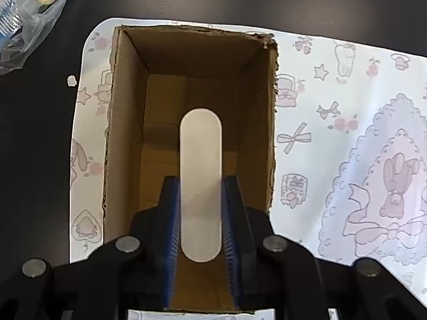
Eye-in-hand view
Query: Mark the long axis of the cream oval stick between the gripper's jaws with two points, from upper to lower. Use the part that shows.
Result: x=200, y=108 and x=199, y=262
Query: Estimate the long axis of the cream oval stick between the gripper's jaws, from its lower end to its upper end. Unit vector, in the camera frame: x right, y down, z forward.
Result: x=0.01, y=-1.00, z=-0.03
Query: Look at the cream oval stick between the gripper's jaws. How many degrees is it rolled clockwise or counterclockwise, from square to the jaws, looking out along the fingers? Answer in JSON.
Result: {"direction": "none", "degrees": 0}
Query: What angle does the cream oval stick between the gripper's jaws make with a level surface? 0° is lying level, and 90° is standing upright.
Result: 1°.
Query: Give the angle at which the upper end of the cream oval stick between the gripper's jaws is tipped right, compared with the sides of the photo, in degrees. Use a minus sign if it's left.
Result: 0
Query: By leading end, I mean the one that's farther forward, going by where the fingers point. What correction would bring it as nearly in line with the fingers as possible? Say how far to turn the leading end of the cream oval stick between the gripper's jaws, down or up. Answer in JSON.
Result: {"turn": "down", "degrees": 67}
